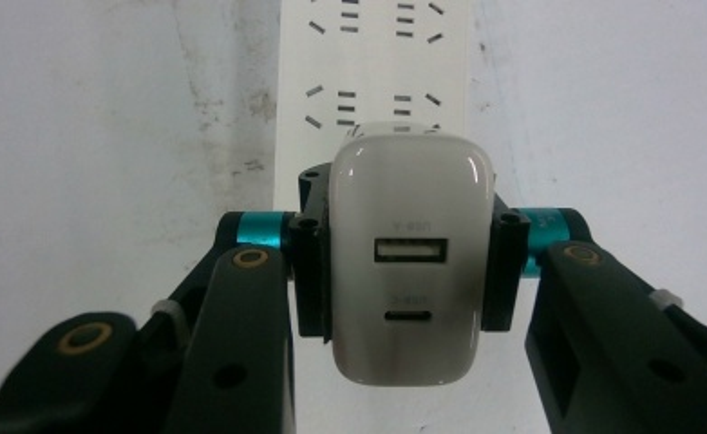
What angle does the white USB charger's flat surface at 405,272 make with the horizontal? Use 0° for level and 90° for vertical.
15°
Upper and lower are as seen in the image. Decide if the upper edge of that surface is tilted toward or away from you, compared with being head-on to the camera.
Toward me
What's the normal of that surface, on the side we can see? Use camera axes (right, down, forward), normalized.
(-0.04, 0.23, -0.97)
